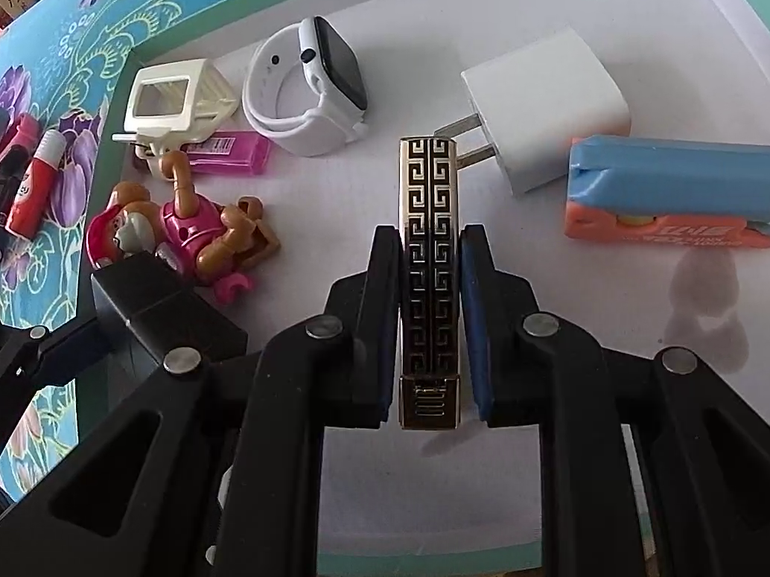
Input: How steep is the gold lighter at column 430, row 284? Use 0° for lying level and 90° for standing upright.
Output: 13°.
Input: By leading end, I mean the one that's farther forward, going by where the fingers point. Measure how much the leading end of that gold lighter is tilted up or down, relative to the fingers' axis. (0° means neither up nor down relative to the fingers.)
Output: Up by 58°.
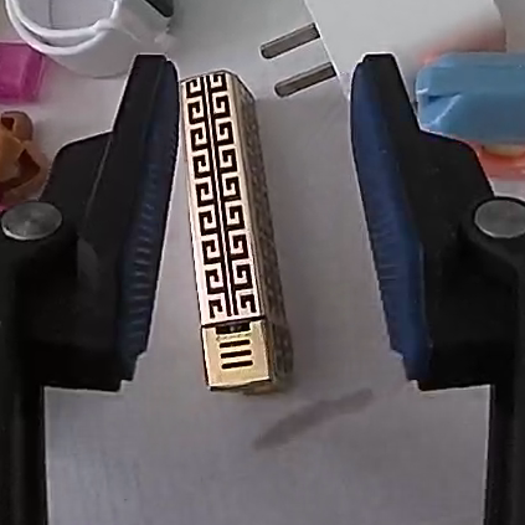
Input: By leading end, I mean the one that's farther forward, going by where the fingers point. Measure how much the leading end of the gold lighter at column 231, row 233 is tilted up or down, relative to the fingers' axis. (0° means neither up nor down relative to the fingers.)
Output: Up by 35°.
